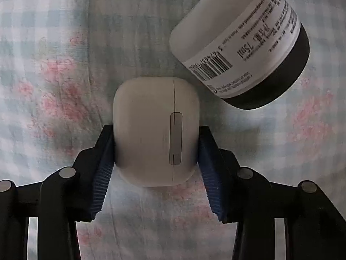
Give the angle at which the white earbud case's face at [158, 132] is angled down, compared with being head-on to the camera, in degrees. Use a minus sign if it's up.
9
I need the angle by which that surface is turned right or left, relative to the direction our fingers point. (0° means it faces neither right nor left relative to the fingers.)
Right by 1 degree.
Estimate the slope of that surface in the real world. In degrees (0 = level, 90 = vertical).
5 degrees.
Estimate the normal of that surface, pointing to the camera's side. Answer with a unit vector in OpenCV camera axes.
x=0.09, y=0.15, z=-0.98
